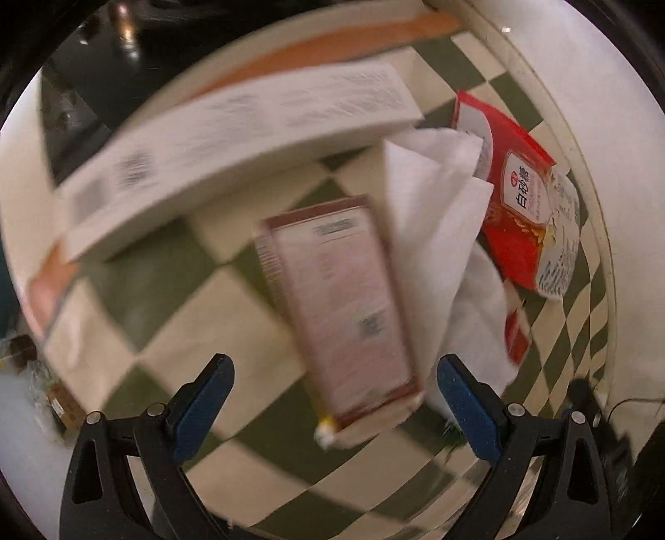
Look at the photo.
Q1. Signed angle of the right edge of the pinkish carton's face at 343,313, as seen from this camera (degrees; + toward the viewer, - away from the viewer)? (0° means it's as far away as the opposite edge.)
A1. -18

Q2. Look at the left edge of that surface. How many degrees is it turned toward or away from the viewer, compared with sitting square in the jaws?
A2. Toward by 14°.

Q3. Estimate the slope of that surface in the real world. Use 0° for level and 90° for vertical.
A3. 2°.

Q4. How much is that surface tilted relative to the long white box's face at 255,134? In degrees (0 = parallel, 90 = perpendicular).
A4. 0°.

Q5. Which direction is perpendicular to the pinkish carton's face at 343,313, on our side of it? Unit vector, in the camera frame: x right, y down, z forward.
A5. x=0.25, y=0.02, z=-0.97

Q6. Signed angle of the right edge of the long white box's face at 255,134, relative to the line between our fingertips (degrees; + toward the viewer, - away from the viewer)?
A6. -14

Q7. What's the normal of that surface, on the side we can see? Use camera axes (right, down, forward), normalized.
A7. x=0.25, y=0.03, z=-0.97

